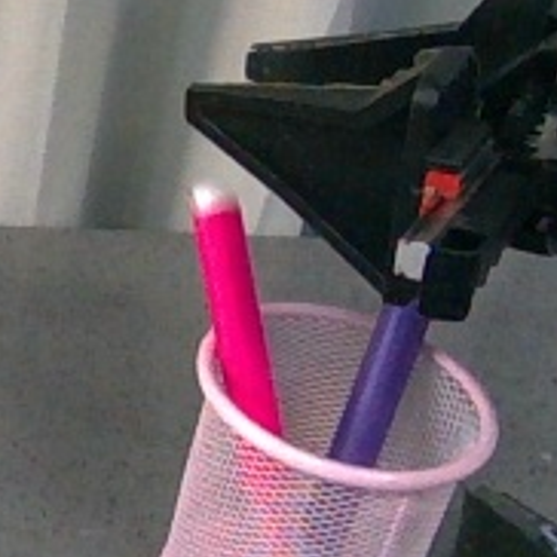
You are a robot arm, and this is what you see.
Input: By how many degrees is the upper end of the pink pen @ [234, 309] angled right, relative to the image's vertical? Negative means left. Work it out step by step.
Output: Ends: upper [209, 183]; lower [259, 436]
Result: -11
